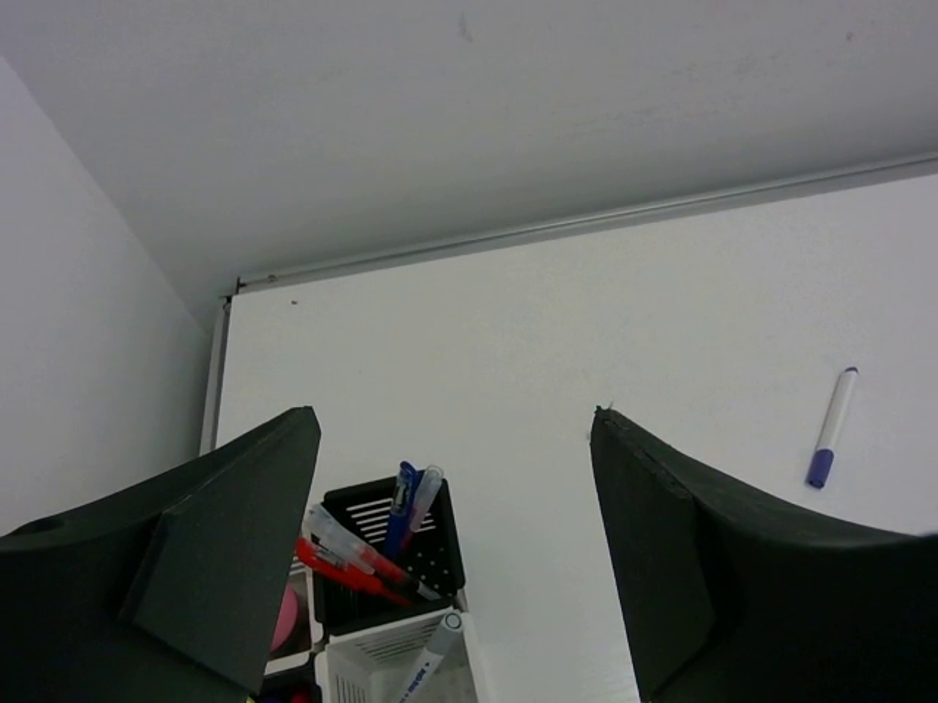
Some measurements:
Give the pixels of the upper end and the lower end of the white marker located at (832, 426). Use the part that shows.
(850, 366) and (814, 486)
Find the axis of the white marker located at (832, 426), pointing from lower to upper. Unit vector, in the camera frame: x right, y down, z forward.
[0.54, -0.68, 0.49]
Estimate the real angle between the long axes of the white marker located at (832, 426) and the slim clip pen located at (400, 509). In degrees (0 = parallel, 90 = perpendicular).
52°
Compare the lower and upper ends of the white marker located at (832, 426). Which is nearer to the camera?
the lower end
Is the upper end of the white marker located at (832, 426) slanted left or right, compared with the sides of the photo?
right
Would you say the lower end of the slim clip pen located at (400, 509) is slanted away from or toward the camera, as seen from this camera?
away from the camera
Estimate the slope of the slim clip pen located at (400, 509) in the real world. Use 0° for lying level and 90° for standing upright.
50°
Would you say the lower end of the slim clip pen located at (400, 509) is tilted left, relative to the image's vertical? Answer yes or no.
yes
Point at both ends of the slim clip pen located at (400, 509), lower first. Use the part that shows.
(389, 558) and (411, 463)
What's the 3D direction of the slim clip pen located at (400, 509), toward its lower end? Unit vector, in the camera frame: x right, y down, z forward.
[-0.23, 0.93, 0.29]
